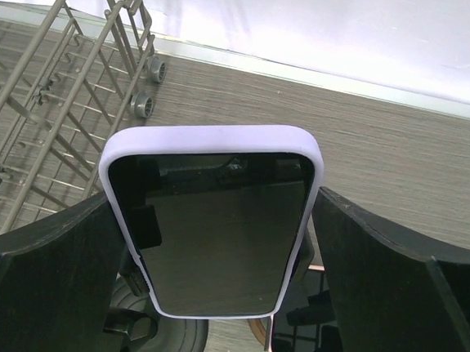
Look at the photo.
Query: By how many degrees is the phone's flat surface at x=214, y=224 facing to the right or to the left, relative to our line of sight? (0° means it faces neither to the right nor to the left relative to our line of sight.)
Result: 0°.
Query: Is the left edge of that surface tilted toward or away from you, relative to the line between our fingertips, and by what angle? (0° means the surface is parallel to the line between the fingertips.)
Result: 2° toward.
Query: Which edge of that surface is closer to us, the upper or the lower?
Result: Upper.
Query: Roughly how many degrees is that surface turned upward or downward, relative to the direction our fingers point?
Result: 9° up.
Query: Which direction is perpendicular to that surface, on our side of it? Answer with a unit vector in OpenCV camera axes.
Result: x=0.05, y=0.70, z=-0.71
